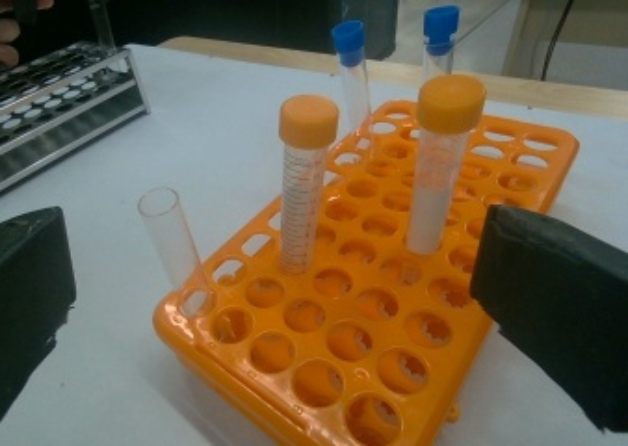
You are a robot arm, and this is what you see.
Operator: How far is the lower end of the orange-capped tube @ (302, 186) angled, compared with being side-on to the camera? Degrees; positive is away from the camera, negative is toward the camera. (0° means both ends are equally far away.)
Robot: 42
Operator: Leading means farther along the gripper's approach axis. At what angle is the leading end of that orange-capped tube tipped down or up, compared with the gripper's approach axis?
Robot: Down by 62 degrees.
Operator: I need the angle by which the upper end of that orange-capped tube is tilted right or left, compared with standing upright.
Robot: Right by 7 degrees.
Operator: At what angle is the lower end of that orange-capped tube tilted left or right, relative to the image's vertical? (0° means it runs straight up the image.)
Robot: Left by 5 degrees.
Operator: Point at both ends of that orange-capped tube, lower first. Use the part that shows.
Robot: (295, 273) and (309, 95)
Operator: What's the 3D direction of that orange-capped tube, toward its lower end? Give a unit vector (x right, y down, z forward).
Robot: x=-0.08, y=0.70, z=0.71
